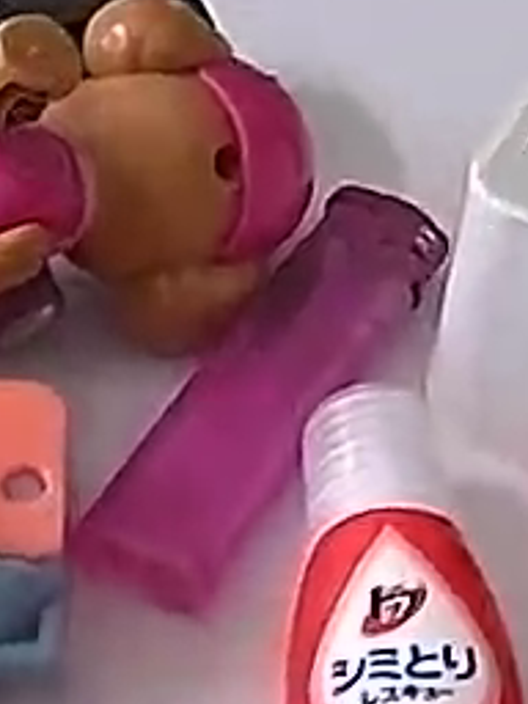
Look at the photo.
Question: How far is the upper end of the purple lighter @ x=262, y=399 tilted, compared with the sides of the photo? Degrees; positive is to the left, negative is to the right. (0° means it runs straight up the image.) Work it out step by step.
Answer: Ends: upper x=404, y=197; lower x=119, y=601
Result: -35

